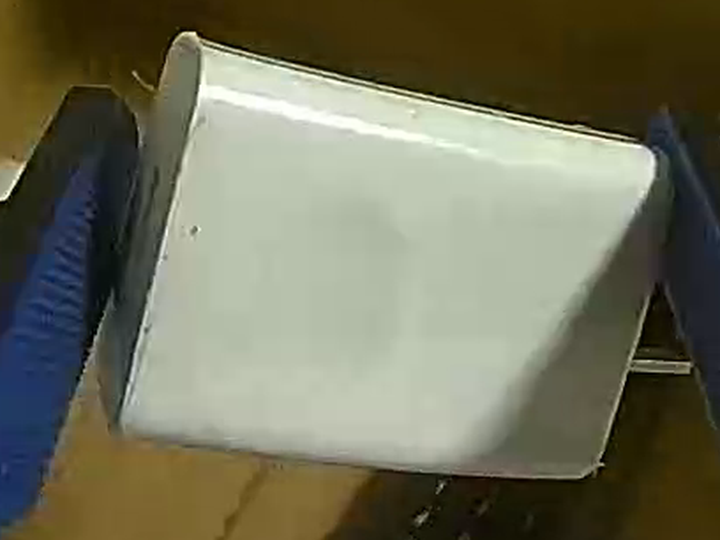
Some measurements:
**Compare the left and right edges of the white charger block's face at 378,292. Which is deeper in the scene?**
The right edge

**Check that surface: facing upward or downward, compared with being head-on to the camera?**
Downward

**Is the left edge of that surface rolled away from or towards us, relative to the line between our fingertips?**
Towards us

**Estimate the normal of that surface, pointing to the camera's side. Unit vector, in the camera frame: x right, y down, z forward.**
[0.18, 0.38, -0.91]

